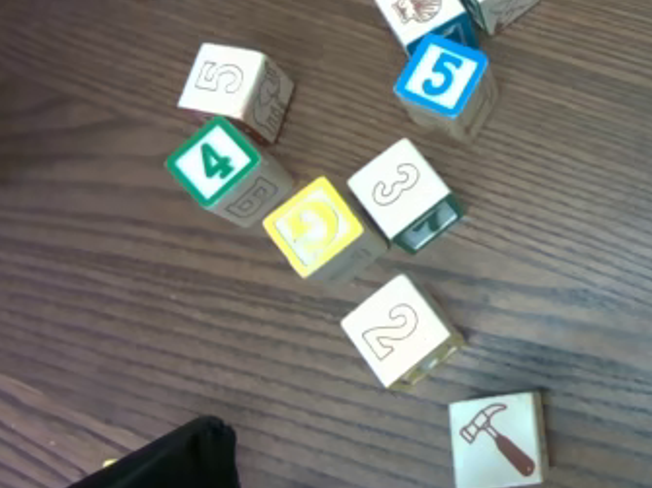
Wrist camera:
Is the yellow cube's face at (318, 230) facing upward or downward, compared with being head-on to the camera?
up

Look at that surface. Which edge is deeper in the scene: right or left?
left

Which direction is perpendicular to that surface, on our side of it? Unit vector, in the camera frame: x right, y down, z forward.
x=-0.41, y=-0.21, z=-0.89

